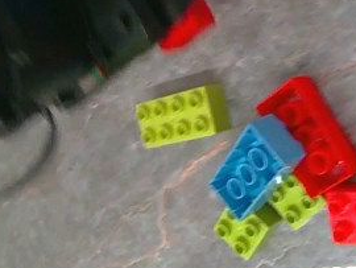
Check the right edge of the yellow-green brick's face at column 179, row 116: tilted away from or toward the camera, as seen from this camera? toward the camera
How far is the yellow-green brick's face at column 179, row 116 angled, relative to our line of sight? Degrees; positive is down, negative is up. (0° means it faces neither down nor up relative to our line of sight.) 12
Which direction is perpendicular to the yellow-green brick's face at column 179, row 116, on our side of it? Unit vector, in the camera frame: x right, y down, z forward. x=-0.66, y=0.18, z=-0.73
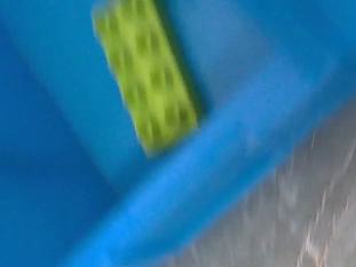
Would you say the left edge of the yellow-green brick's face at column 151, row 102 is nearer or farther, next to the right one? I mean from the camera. farther
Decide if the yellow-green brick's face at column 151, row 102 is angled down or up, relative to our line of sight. up
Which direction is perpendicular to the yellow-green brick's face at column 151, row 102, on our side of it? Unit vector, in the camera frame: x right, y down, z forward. x=-0.60, y=-0.09, z=-0.80
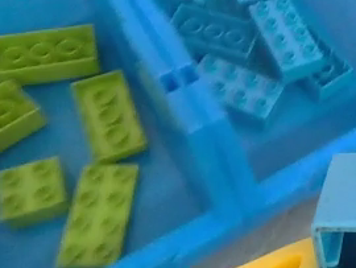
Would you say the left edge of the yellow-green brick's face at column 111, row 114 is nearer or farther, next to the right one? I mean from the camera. farther
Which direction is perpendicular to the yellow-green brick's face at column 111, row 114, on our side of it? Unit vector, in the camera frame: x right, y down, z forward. x=-0.15, y=-0.40, z=-0.90
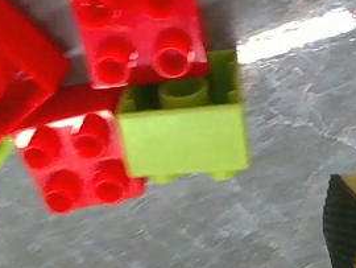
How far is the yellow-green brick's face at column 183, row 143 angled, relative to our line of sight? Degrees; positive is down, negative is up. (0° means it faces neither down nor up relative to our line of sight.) 36
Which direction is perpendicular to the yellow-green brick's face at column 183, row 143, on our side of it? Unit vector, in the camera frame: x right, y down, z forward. x=-0.07, y=0.58, z=-0.81
